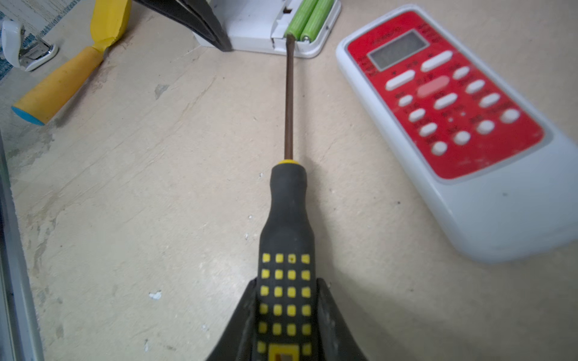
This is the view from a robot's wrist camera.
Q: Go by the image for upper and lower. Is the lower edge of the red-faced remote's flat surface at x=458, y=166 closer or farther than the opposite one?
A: closer
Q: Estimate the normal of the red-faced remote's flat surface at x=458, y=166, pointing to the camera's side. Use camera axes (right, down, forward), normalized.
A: x=-0.31, y=-0.33, z=-0.89
